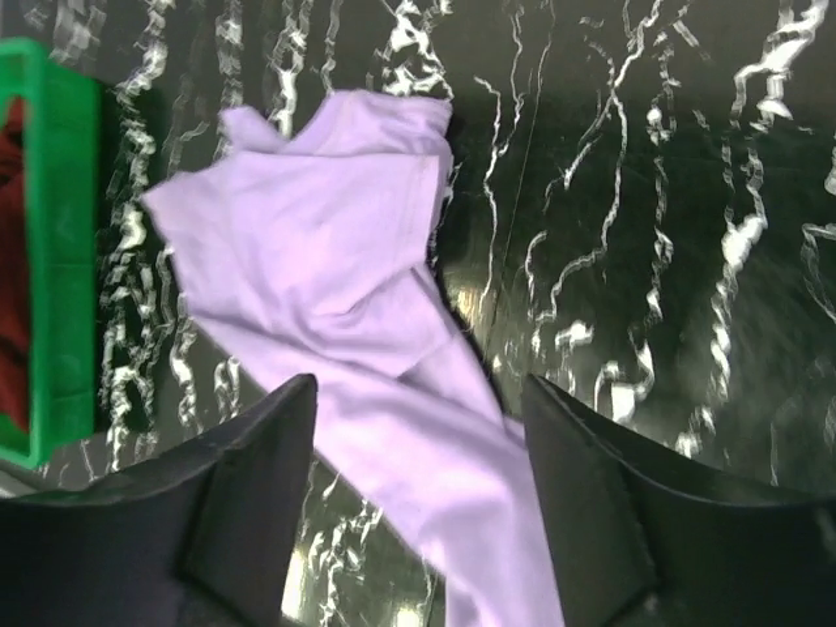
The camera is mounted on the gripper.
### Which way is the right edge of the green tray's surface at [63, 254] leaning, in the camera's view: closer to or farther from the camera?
Farther

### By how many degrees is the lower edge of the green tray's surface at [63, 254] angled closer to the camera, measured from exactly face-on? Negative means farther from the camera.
-5

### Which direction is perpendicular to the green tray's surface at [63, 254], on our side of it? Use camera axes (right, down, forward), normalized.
x=0.97, y=0.11, z=-0.21

